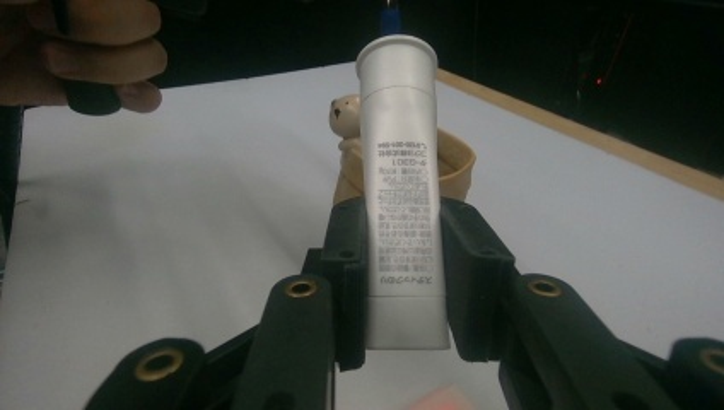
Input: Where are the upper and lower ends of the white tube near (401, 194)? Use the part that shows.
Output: (393, 36) and (409, 349)
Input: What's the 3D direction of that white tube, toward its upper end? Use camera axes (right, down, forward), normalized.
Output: (-0.02, -0.95, 0.30)
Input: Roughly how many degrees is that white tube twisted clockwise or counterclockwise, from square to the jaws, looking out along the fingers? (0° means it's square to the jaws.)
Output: CCW by 2 degrees
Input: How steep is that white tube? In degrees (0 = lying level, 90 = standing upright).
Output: 36 degrees
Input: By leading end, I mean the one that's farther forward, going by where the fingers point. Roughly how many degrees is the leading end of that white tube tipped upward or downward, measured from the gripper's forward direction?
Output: Up by 55 degrees
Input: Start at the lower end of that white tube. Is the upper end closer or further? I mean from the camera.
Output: Further
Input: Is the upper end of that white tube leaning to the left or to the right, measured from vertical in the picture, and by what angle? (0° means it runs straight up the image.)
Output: Left by 3 degrees
